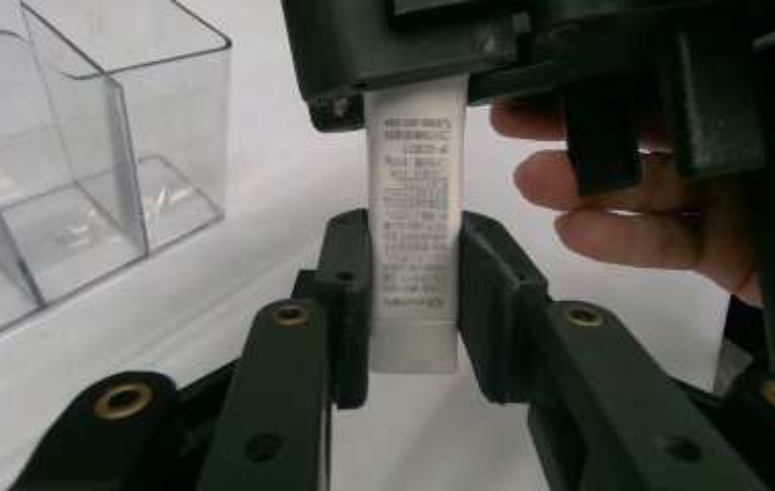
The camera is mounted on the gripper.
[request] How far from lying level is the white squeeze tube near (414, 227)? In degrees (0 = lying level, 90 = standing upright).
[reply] 48°
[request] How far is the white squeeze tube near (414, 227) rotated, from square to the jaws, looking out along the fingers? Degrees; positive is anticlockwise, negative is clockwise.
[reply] 1
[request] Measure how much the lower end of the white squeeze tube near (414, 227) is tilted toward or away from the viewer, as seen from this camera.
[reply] away by 6°
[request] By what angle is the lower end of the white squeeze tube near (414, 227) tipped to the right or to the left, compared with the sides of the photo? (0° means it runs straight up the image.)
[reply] 0°
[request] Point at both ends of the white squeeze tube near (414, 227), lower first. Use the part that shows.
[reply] (414, 372) and (414, 78)
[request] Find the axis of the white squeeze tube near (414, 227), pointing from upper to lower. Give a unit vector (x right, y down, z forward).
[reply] x=0.01, y=0.99, z=0.14
